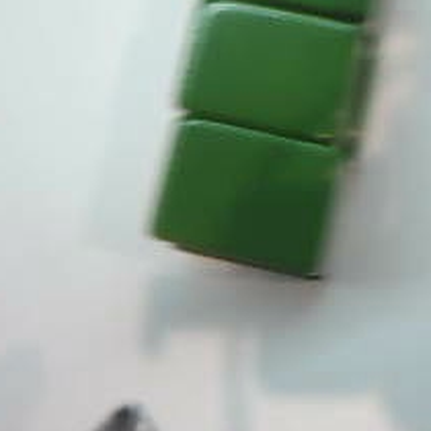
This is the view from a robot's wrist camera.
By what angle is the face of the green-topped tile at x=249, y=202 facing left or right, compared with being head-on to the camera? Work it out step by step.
Normal (right, down, forward): x=-0.24, y=-0.07, z=-0.97
Result: 12 degrees left
